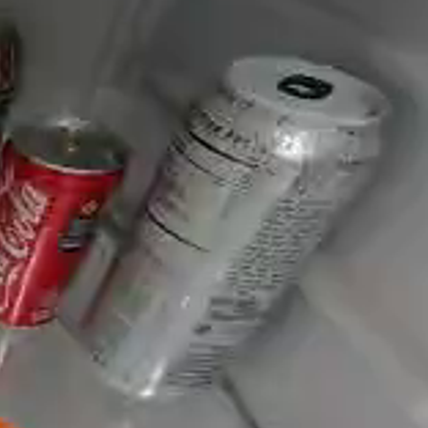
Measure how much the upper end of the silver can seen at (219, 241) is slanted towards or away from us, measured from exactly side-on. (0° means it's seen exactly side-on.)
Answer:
28 degrees towards
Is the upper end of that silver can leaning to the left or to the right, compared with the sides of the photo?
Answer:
right
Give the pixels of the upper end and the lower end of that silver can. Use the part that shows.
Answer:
(329, 67) and (122, 390)
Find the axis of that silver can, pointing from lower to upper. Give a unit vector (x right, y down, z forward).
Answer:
[0.40, -0.82, -0.42]
